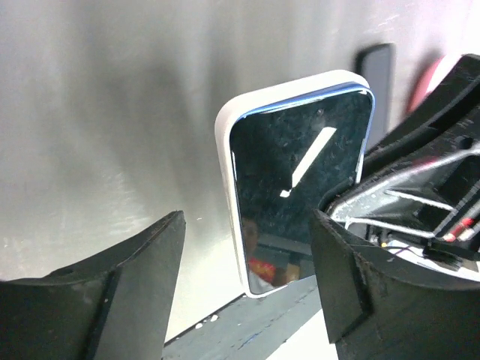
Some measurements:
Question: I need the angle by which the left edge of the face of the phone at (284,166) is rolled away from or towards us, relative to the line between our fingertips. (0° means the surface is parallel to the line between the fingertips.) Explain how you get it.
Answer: Normal (right, down, forward): x=0.36, y=0.56, z=-0.74
Line between the fingertips: x=1.00, y=0.00, z=-0.03
Result: 23 degrees towards.

